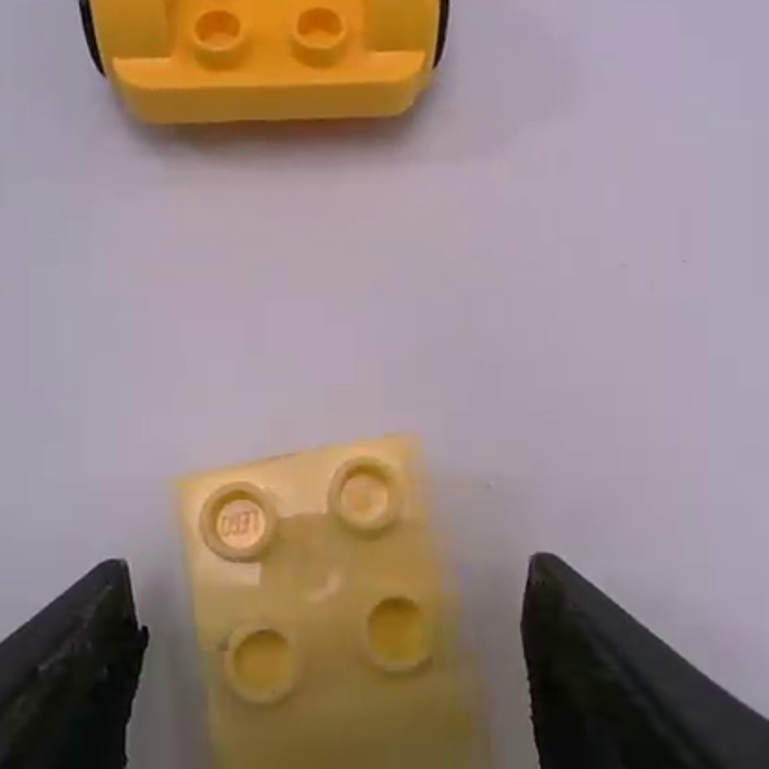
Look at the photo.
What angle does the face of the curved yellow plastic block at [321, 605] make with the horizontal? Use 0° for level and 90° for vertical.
5°
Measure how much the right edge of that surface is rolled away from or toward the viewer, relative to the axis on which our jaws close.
away from the viewer by 6°
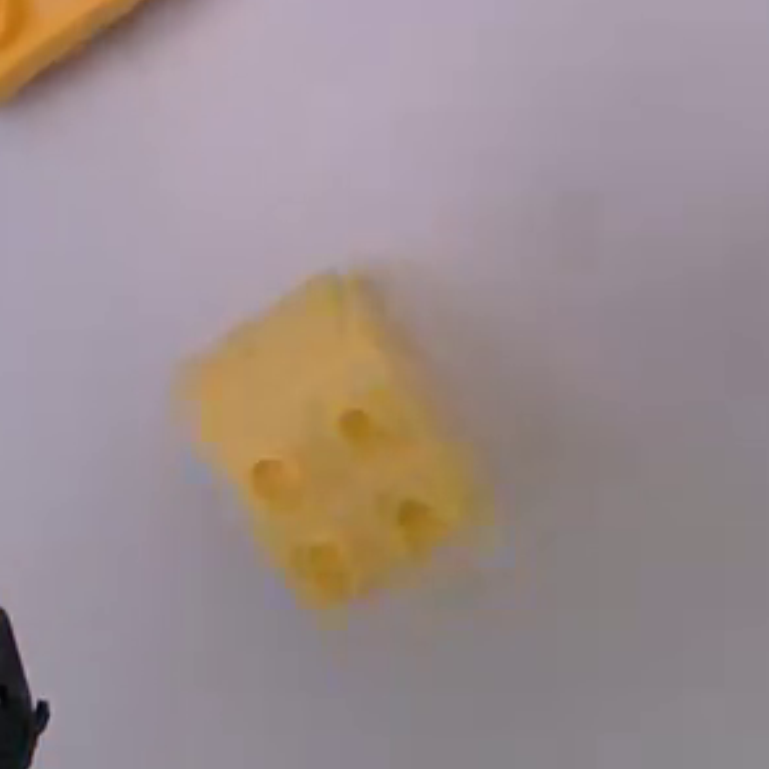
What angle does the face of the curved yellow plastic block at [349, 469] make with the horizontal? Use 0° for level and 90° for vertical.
6°
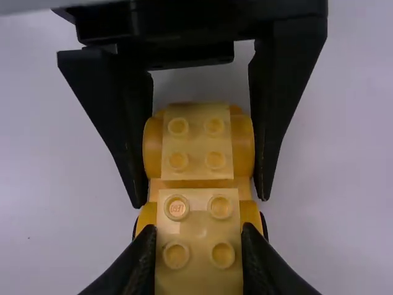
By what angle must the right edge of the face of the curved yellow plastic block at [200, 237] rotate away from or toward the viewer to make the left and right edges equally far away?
turn it away from the viewer by 1°
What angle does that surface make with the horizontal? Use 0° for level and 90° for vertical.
4°
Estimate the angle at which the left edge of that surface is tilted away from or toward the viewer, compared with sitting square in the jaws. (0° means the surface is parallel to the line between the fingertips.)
away from the viewer by 1°
